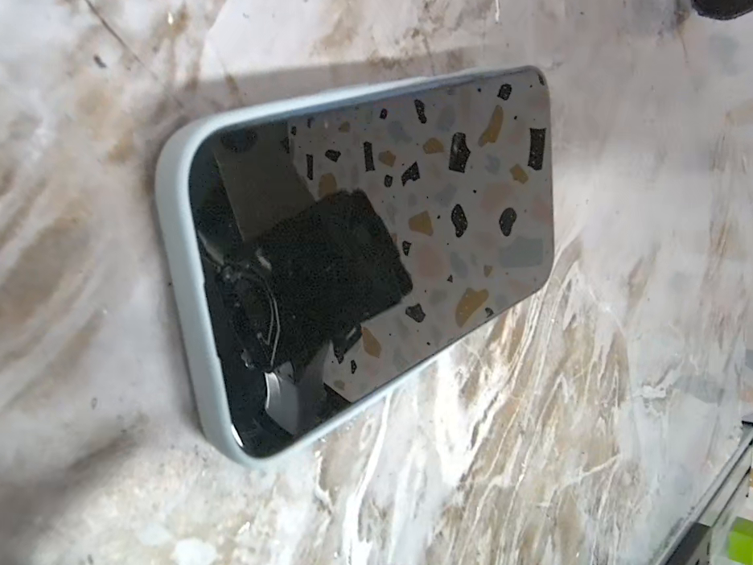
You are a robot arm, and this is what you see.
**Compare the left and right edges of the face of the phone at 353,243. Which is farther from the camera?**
Right.

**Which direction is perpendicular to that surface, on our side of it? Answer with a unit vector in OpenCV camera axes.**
x=0.78, y=0.06, z=-0.63

